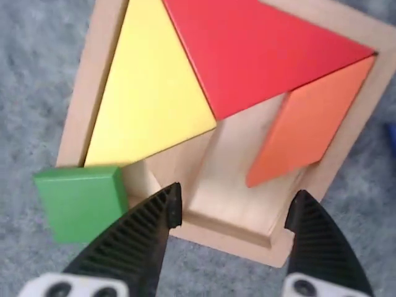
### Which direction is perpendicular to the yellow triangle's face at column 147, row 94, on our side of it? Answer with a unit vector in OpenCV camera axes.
x=-0.05, y=0.32, z=-0.95

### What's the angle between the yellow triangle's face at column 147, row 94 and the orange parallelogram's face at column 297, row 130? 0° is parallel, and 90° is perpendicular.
2 degrees

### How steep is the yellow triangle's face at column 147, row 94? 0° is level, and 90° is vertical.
2 degrees

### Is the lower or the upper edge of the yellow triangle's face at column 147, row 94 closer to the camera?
the upper edge

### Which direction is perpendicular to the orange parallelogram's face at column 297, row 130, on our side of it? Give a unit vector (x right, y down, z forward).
x=-0.05, y=0.36, z=-0.93

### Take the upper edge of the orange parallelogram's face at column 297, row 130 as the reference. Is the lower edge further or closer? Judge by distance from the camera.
further

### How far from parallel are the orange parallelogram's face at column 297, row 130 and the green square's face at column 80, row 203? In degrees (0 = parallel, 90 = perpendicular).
1 degree

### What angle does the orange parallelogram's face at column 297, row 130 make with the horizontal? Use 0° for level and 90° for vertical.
4 degrees

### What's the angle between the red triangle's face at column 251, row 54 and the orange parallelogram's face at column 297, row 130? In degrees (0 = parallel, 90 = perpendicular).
4 degrees

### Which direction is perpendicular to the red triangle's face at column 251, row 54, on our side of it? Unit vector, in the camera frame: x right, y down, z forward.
x=-0.01, y=0.30, z=-0.95

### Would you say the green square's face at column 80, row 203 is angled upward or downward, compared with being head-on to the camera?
downward

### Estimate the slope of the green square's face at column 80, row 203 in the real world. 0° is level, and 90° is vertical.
3 degrees

